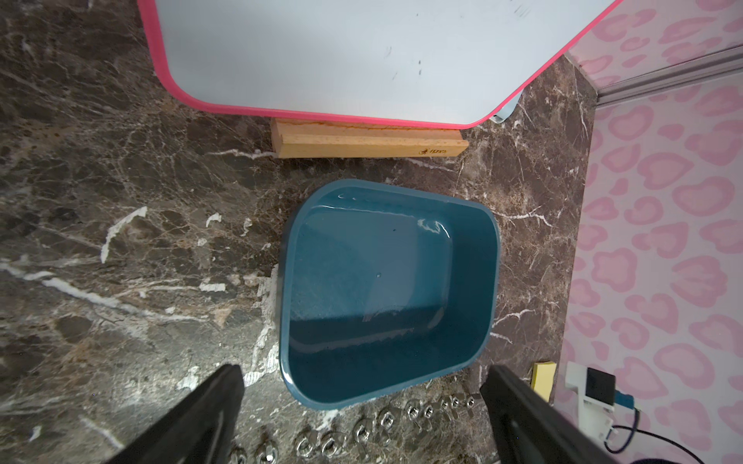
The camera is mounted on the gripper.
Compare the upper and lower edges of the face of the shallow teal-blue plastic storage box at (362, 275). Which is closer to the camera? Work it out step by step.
Normal (right, down, forward): (0.56, 0.07, -0.83)
Result: the upper edge
